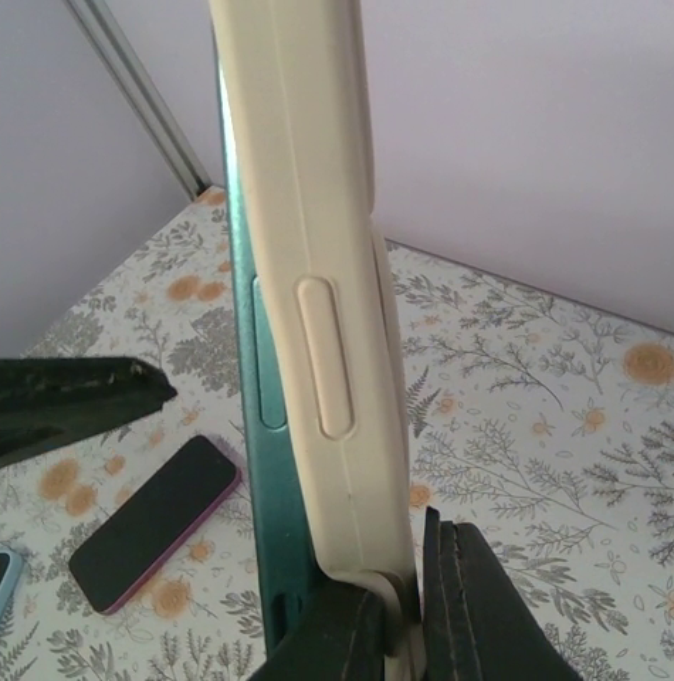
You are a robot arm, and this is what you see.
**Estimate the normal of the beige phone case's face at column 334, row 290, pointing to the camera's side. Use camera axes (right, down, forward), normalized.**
(-0.01, 0.34, -0.94)

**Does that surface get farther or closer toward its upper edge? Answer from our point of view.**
Closer

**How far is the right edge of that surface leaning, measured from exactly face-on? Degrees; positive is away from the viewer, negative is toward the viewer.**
-1

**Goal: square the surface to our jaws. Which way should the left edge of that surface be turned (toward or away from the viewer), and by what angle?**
Turn it away from the viewer by 7°

